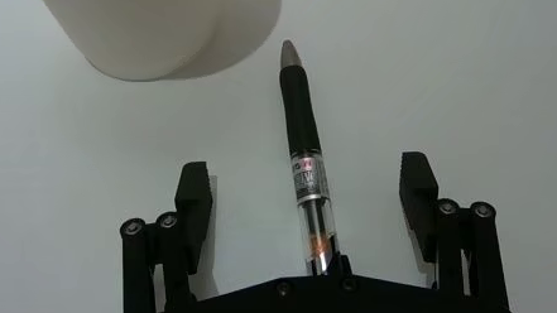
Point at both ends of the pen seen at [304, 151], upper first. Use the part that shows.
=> [286, 41] and [325, 273]
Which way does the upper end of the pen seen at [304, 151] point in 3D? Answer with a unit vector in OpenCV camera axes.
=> x=-0.13, y=-0.90, z=0.42
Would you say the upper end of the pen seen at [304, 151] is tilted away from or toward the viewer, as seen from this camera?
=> away from the viewer
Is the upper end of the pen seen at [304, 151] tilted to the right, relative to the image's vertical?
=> no
